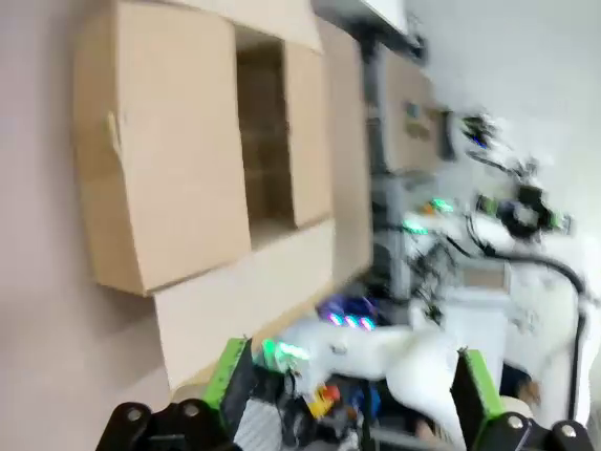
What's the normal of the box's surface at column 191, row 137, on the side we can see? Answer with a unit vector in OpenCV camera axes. x=0.84, y=0.01, z=-0.54
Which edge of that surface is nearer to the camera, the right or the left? Left.
